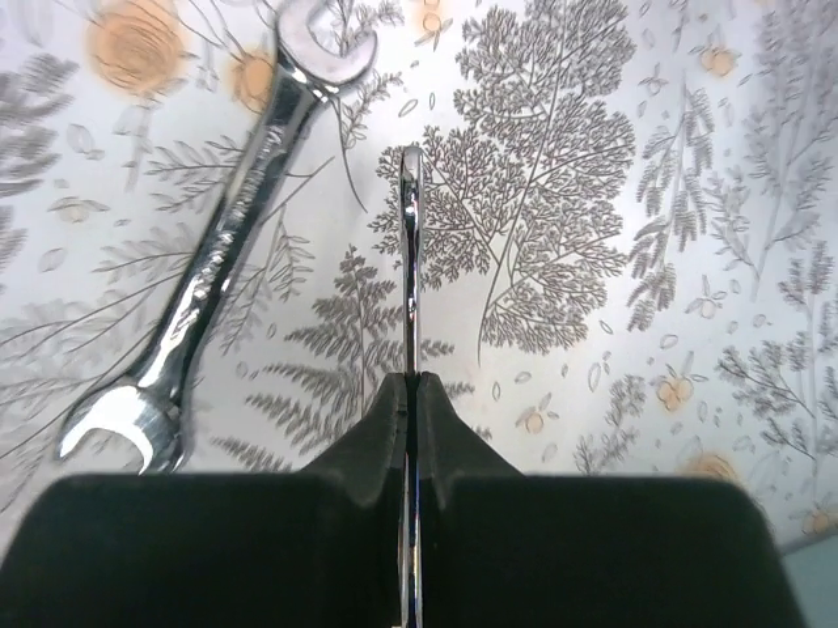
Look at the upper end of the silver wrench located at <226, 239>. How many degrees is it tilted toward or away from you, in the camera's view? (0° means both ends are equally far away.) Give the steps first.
Ends: upper <340, 9>; lower <112, 474>
Axis, lower to upper (right, down, forward): x=0.42, y=-0.91, z=0.07
Result: 3 degrees away
